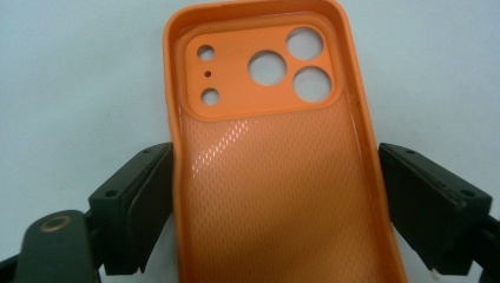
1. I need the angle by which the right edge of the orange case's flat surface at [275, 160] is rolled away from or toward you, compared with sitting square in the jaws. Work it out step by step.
Normal (right, down, forward): (-0.03, -0.21, -0.98)
Line between the fingertips: (1.00, 0.00, 0.00)
Result: toward by 2 degrees
